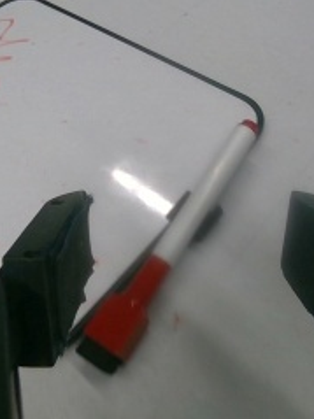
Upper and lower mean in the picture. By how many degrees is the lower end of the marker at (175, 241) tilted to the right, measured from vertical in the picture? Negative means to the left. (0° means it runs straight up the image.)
-34
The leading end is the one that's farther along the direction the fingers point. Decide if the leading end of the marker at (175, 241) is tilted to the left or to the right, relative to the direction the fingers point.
to the right
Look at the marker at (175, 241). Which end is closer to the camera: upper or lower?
the lower end
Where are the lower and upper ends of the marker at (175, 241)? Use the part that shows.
(93, 363) and (254, 122)
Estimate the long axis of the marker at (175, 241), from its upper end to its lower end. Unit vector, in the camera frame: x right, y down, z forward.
[-0.53, 0.73, -0.43]
